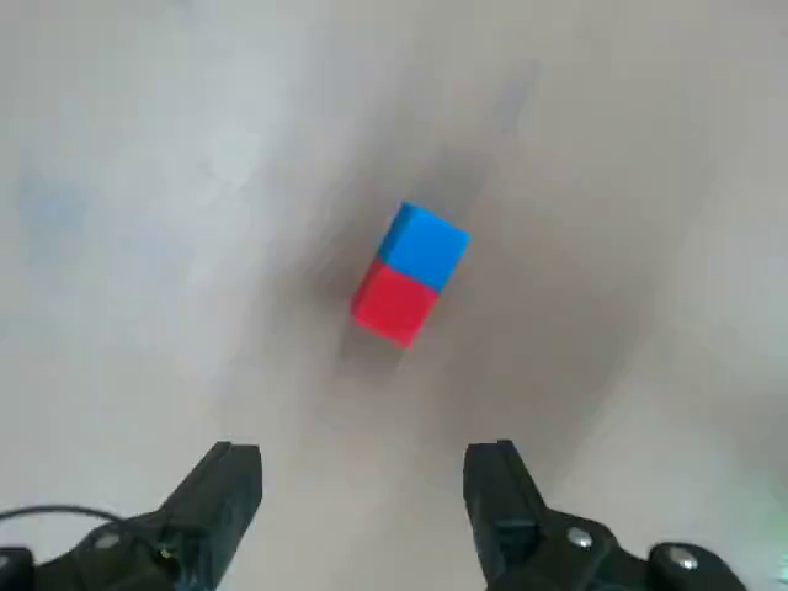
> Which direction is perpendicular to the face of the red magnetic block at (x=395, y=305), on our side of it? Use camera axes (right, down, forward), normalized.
(0.15, 0.26, -0.95)
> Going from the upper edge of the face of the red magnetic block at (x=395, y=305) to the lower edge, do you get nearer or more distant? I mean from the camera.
more distant
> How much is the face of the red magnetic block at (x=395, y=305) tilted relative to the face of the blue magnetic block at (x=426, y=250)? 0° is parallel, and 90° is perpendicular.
3°
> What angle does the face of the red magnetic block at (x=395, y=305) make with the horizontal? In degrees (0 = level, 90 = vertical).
2°
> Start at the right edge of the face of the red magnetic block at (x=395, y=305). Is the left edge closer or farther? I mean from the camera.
closer
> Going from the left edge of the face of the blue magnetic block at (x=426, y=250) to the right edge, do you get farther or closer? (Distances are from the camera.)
farther
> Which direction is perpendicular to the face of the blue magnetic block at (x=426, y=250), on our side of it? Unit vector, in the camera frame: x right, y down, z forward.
(0.19, 0.22, -0.96)
